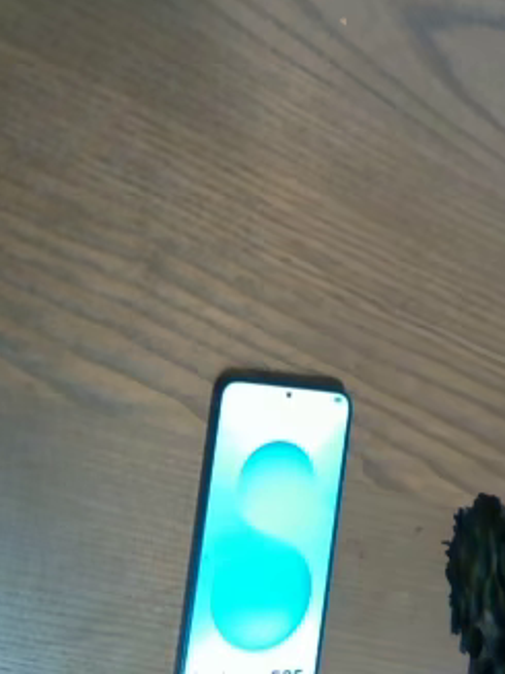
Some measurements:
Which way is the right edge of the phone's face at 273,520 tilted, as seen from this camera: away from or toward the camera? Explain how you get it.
Normal (right, down, forward): (0.46, 0.04, -0.89)
Result: Away

